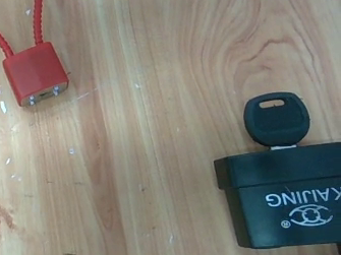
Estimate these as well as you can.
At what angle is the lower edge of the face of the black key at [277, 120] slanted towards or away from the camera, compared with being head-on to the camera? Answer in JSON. {"direction": "towards", "degrees": 17}
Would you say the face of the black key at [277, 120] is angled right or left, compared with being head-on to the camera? right
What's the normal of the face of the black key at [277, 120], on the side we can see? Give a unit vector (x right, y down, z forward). (0.16, -0.28, -0.95)
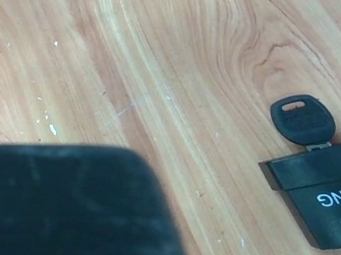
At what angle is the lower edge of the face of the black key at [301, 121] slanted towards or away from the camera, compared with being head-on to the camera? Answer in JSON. {"direction": "towards", "degrees": 11}
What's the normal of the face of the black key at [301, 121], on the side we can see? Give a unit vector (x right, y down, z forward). (0.00, -0.16, -0.99)
